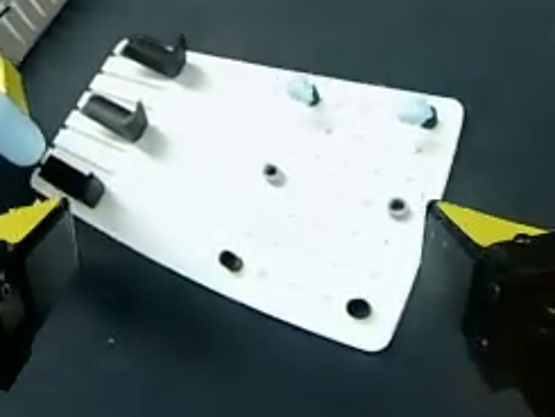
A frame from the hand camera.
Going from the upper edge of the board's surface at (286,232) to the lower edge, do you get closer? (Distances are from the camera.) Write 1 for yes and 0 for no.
1
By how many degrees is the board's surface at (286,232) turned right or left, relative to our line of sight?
Left by 17 degrees.
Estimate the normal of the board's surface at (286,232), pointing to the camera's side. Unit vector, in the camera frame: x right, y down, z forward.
(-0.29, -0.35, -0.89)
